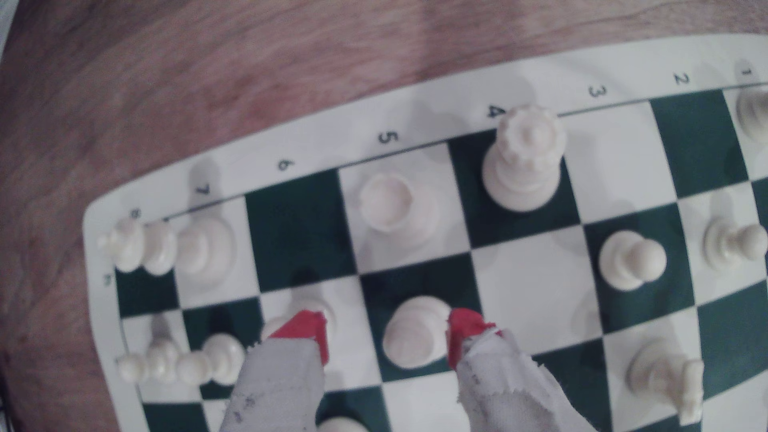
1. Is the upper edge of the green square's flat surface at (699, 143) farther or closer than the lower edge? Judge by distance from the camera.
farther
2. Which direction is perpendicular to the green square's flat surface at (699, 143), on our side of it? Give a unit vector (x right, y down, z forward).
x=-0.22, y=-0.11, z=-0.97
